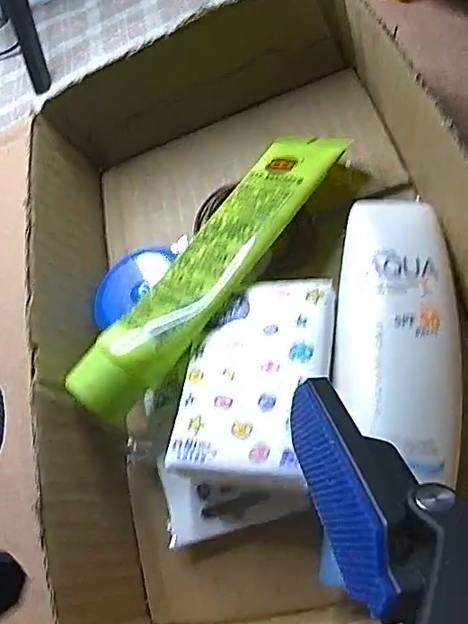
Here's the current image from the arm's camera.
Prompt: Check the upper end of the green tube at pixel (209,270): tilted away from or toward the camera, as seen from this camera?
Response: Away

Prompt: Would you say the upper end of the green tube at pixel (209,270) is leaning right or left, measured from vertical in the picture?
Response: Right

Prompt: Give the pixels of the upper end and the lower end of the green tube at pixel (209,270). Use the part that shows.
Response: (326,123) and (89,413)

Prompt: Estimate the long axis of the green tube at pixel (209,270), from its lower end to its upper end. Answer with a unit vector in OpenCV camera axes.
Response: (0.60, -0.76, 0.27)

